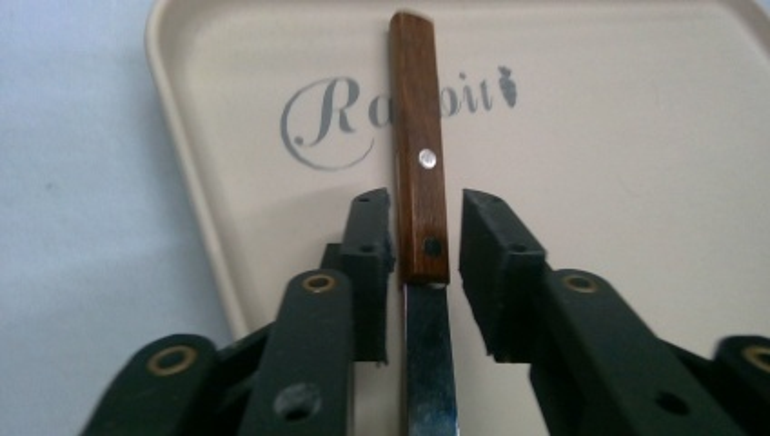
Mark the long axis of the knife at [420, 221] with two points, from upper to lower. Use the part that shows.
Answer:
[406, 11] and [433, 435]
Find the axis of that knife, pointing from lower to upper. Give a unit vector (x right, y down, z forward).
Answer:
x=-0.03, y=-0.95, z=0.30
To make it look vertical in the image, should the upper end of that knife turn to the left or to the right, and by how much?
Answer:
turn it 4 degrees right
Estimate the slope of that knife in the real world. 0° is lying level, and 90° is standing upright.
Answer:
3 degrees
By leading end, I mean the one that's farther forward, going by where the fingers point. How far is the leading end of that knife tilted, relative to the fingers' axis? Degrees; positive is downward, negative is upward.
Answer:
-54
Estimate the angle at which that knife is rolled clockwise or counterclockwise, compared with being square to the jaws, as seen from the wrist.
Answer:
3 degrees CCW
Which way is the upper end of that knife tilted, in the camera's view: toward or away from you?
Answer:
away
